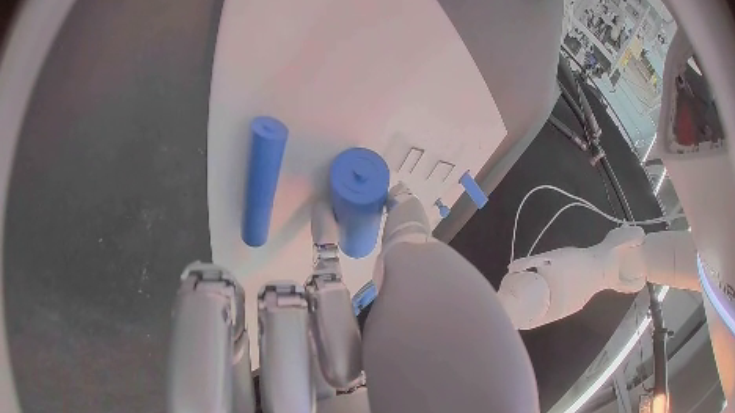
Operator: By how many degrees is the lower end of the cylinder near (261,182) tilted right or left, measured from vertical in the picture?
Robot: Left by 10°.
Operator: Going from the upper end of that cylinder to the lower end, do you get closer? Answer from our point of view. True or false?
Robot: False.
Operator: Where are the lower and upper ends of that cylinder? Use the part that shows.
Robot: (252,245) and (275,118)
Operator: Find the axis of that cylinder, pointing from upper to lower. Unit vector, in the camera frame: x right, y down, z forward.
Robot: (-0.48, 0.72, 0.50)
